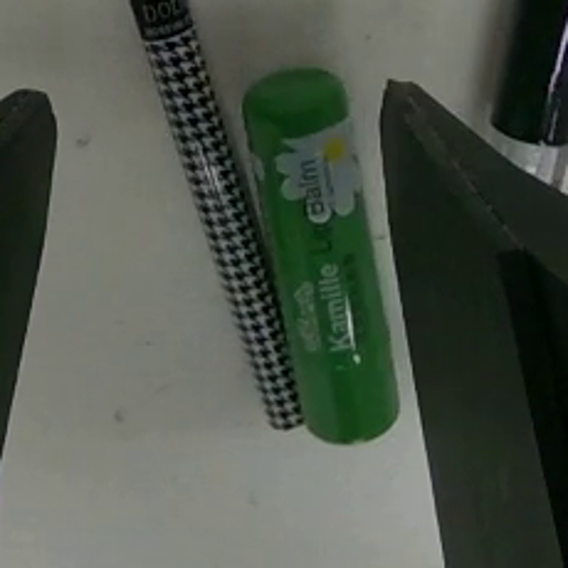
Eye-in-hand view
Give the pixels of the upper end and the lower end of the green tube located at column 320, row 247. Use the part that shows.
column 284, row 70 and column 359, row 442
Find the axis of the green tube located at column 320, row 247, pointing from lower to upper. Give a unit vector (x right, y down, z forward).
[-0.18, -0.82, -0.54]
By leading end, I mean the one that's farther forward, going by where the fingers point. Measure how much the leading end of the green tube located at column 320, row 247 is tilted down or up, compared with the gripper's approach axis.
up by 56°
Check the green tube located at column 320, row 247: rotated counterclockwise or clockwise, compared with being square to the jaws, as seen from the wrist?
counterclockwise
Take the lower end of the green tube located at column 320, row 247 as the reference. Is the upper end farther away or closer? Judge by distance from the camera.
closer
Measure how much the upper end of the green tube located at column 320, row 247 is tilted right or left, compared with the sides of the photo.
left by 11°
